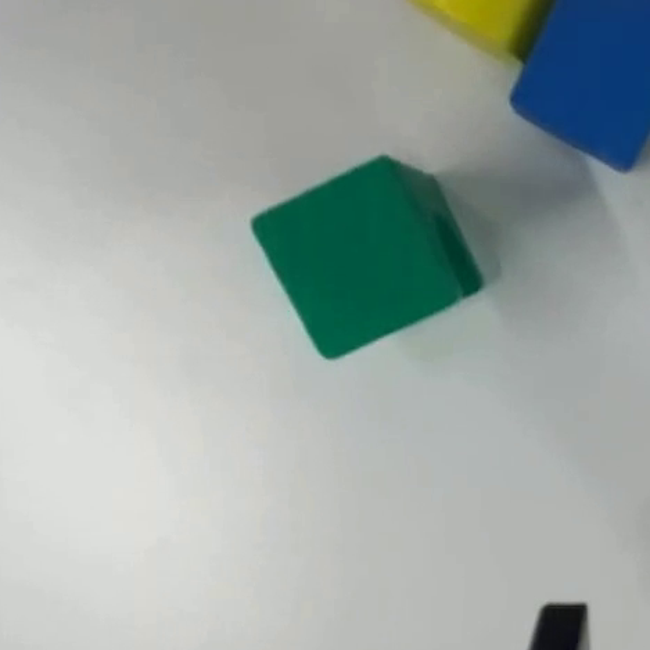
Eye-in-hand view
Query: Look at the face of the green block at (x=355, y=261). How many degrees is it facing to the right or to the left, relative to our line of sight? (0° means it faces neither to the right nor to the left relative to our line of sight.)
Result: 13 deg to the left
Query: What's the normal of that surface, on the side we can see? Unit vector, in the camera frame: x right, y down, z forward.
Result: (-0.25, 0.08, -0.97)
